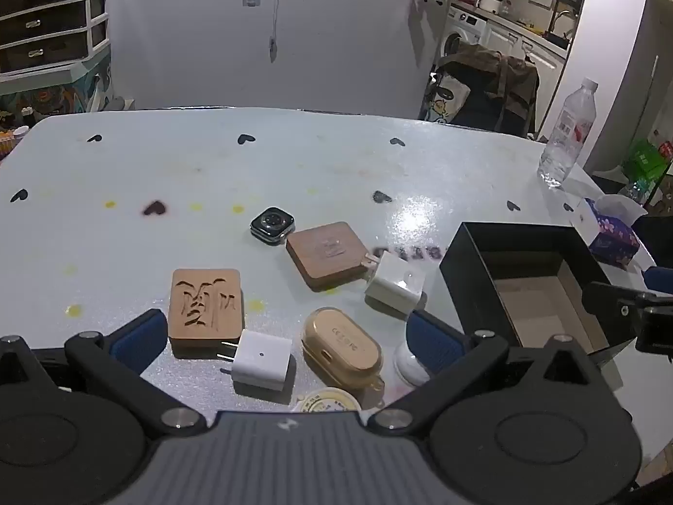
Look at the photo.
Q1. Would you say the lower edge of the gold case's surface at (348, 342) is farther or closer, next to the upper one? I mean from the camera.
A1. Closer.

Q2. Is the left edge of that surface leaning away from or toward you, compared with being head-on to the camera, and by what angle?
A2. Toward by 14 degrees.

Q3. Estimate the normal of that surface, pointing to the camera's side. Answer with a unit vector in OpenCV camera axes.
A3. [0.17, -0.66, -0.73]

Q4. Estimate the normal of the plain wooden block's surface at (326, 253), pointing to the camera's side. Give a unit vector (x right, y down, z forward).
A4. [0.19, -0.66, -0.73]

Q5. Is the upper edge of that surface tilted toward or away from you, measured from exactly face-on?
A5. Away.

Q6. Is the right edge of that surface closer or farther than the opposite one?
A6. Farther.

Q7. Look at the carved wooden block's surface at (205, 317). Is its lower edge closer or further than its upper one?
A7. Closer.

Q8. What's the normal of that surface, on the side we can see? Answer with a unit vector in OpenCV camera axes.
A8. [0.19, -0.67, -0.72]

